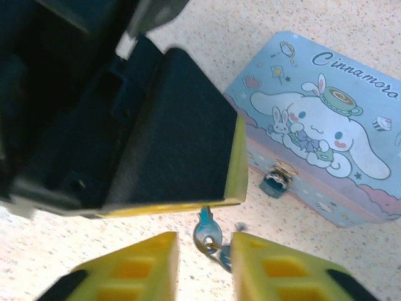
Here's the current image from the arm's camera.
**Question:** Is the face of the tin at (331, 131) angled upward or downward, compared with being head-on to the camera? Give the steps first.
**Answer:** Normal (right, down, forward): (-0.10, -0.38, -0.92)
Result: up

